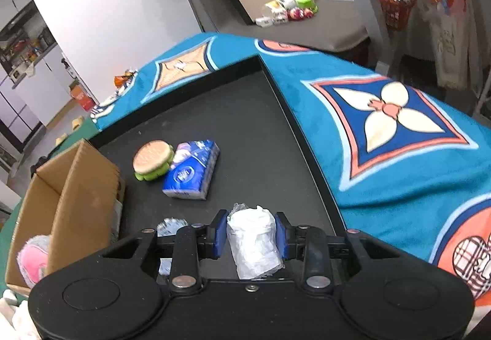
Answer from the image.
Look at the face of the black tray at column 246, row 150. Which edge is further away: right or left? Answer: left
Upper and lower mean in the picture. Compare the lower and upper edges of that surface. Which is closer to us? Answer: lower
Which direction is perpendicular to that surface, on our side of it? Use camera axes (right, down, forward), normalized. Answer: x=-0.31, y=-0.53, z=-0.79
